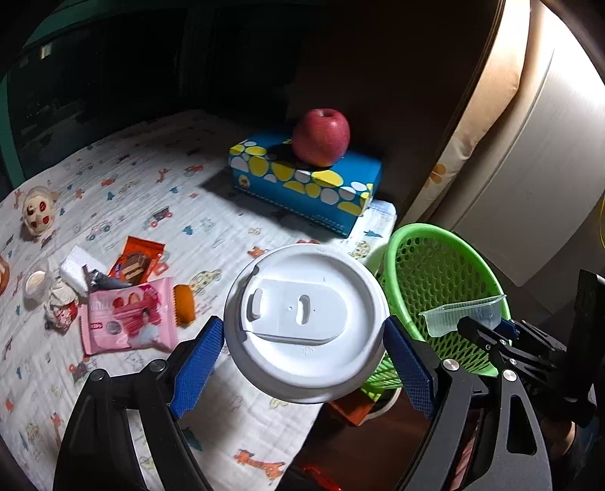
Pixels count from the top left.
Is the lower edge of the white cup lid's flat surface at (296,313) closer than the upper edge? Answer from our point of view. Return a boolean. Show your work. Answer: Normal (right, down, forward): [0.13, -0.51, -0.85]
Result: True
